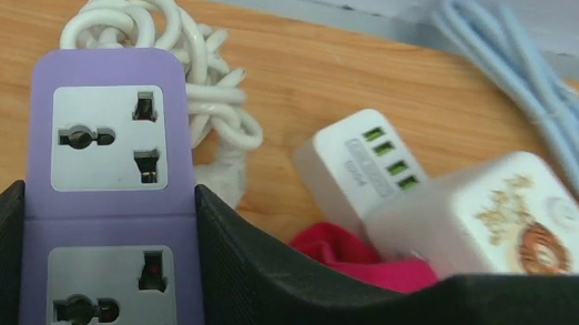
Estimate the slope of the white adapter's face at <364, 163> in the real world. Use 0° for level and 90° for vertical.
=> 2°
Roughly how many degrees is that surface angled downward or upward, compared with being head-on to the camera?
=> 23° upward
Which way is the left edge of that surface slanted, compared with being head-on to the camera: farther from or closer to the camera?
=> Closer to the camera
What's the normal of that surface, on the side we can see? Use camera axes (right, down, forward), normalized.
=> [0.34, -0.34, -0.87]
